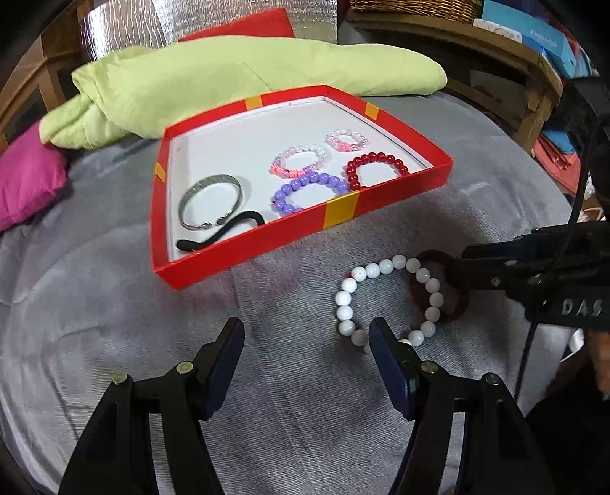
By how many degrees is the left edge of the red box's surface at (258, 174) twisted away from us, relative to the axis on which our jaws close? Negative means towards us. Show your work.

Normal (right, down, forward): [-0.06, -0.58, -0.81]
Line between the fingertips: [1.00, 0.01, 0.01]
Result: 4

